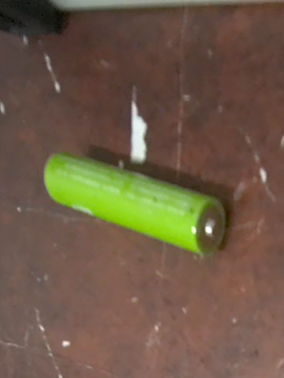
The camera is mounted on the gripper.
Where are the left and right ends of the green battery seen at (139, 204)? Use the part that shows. (44, 170) and (224, 234)
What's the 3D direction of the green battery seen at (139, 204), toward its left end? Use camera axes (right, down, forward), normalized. (-0.72, -0.18, 0.67)
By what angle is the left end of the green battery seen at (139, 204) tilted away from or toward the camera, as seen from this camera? Away by 43°.
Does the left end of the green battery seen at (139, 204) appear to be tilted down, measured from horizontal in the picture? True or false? False.
